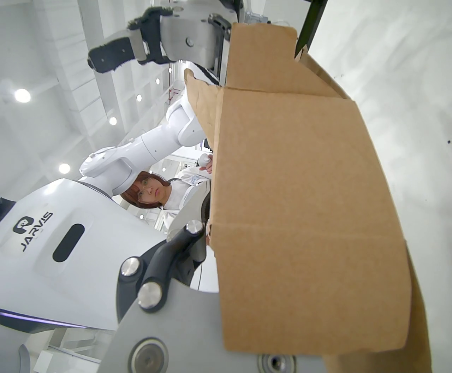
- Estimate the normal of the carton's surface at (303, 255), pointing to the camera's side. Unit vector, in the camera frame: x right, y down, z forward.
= x=-0.02, y=-0.31, z=-0.95
